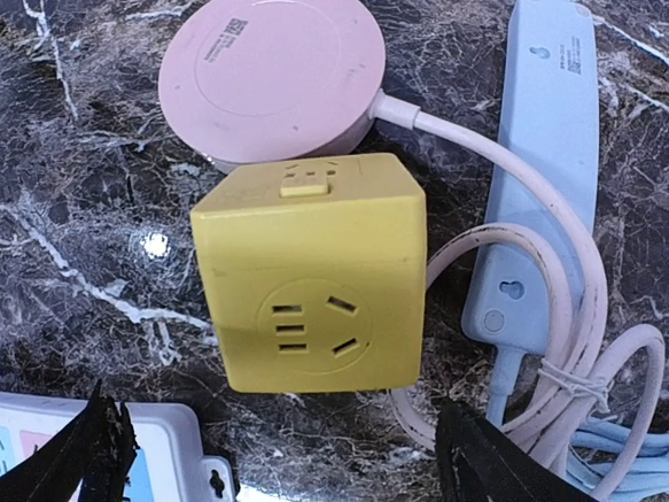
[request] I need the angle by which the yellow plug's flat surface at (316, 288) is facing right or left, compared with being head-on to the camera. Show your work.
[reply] Normal (right, down, forward): (-0.01, 0.35, -0.94)
Result: Left by 4 deg
